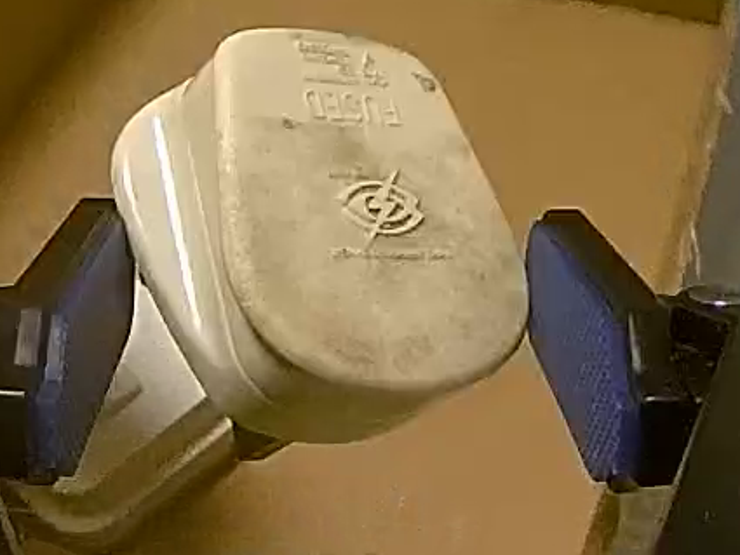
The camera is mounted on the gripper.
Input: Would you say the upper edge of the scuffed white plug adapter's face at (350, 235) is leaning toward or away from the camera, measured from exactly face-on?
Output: Away.
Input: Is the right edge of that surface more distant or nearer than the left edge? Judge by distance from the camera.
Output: More distant.
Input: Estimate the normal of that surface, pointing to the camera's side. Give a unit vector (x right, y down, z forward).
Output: [0.27, -0.55, -0.79]
